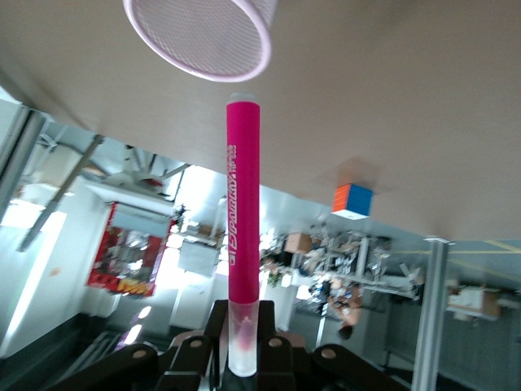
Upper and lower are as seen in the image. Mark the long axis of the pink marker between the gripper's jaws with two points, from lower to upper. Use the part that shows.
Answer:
(242, 376) and (244, 94)
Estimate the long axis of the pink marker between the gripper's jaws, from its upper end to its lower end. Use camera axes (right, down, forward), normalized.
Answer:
x=-0.02, y=0.98, z=0.17
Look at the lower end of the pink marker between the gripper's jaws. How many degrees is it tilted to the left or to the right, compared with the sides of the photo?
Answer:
0°
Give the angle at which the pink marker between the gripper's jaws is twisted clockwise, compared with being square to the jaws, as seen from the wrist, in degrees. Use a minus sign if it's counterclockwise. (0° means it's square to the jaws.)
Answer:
2
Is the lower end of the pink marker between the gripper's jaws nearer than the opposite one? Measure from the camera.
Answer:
nope
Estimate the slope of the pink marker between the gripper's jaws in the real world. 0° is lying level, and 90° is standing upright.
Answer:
63°
